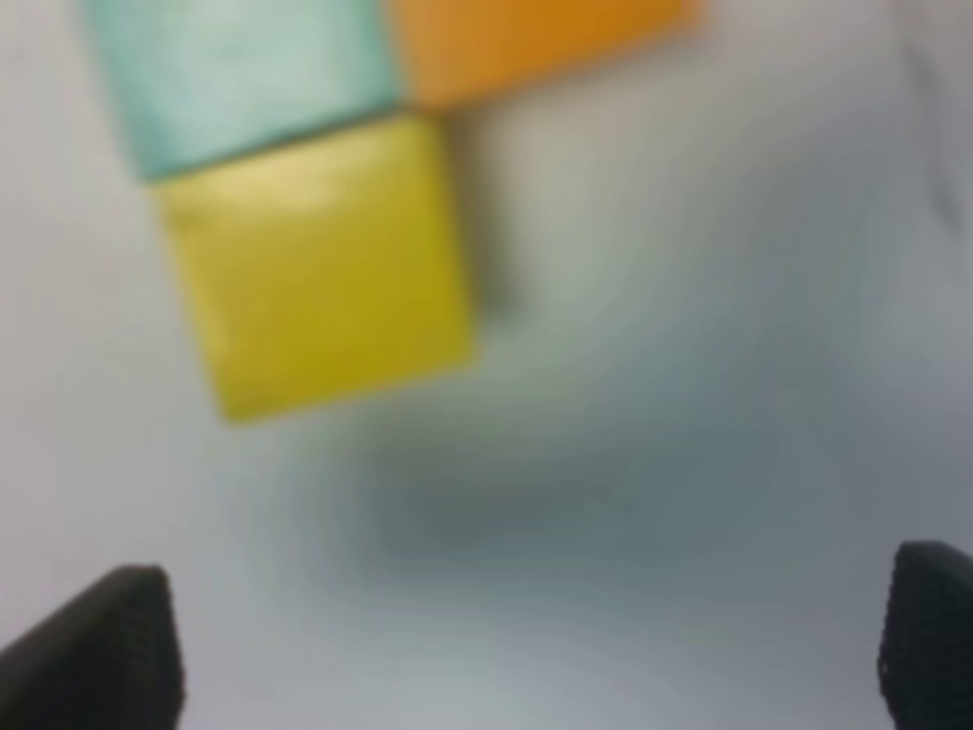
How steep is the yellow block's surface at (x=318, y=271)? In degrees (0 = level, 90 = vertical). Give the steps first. Normal (right, down, forward): (0.03, 0.28, -0.96)
Up: (0.02, 0.24, -0.97)
Result: 2 deg.
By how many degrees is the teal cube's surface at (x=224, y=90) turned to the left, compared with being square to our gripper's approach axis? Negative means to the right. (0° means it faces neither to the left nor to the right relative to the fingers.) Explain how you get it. Normal (right, down, forward): (0.03, 0.25, -0.97)
Fingers: (-0.01, -0.38, 0.93)
Result: -1
